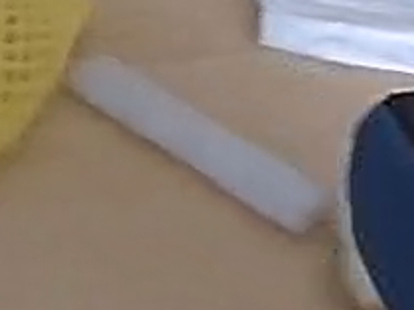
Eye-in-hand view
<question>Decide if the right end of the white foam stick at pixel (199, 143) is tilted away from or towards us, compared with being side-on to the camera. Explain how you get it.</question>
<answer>Ends: right (323, 221); left (76, 62)
Axis, left to right (right, down, forward): x=0.79, y=0.52, z=-0.33
Result: towards</answer>
